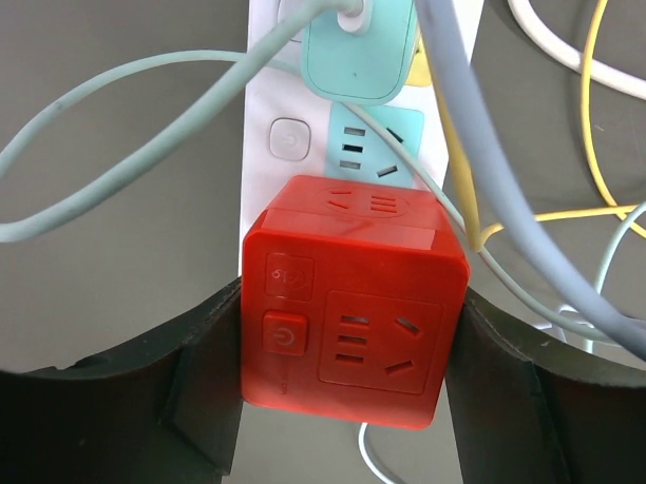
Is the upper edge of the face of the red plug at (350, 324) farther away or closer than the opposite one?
closer

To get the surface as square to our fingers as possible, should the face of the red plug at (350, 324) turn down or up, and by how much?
turn it 31° down

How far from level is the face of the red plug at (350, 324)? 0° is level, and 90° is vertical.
3°

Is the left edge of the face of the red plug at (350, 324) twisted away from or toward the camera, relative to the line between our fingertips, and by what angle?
3° away

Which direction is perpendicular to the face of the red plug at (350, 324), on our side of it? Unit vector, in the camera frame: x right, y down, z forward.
x=-0.11, y=0.35, z=-0.93

